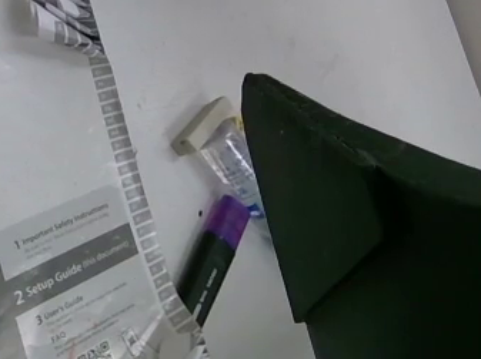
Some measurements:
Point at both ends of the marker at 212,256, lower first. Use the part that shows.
185,316 and 237,198
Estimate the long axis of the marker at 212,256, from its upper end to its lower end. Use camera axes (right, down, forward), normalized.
(-0.37, 0.80, -0.46)
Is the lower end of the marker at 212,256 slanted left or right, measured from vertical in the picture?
left
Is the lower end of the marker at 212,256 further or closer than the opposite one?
closer
